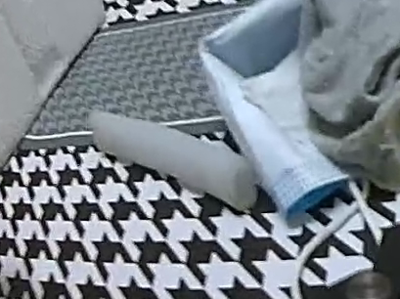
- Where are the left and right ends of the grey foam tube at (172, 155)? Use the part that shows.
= (87, 118) and (260, 188)
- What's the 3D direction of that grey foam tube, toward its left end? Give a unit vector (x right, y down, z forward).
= (-0.67, -0.22, 0.71)
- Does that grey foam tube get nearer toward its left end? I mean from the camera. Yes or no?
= no
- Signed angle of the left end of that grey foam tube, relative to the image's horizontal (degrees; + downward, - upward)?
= -22
